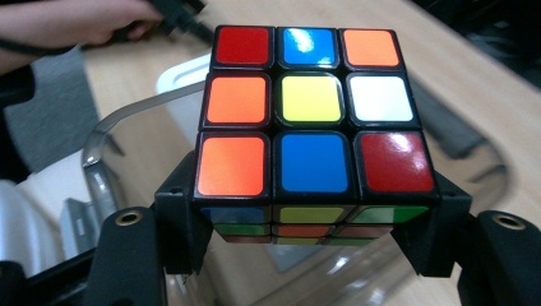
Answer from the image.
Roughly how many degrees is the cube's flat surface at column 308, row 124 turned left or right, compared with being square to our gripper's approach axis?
0°.
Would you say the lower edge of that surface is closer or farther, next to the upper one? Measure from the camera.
Closer.
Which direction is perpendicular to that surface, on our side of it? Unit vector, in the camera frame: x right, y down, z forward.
[0.00, -0.42, -0.91]
